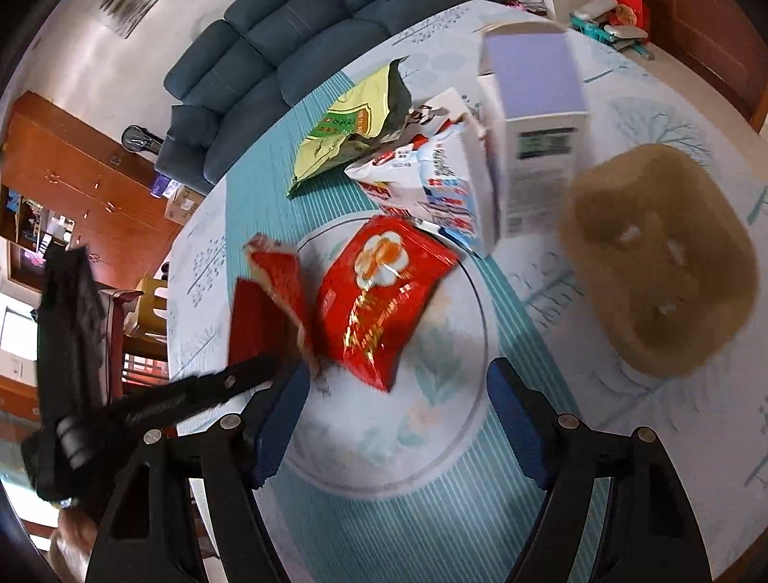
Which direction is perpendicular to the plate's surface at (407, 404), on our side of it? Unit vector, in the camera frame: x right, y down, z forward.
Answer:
x=-0.47, y=-0.26, z=-0.84
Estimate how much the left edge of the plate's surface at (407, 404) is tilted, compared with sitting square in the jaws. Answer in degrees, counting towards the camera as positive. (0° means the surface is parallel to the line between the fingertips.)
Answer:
-26
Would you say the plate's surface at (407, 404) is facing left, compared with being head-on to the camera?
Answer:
Yes.
